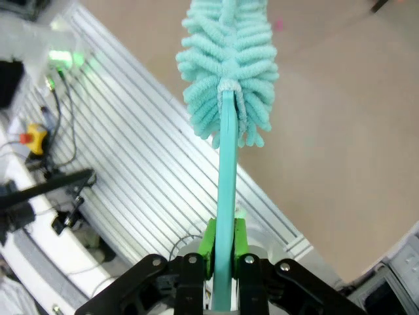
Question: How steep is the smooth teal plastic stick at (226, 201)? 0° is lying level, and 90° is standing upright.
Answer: 21 degrees

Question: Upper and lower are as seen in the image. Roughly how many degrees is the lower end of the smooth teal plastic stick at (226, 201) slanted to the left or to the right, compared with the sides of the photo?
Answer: 2 degrees to the left

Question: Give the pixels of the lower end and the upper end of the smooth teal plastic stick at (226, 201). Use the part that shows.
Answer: (220, 311) and (230, 91)

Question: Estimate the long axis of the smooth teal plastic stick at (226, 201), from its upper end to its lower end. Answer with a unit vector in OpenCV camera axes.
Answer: [-0.05, 0.98, -0.18]

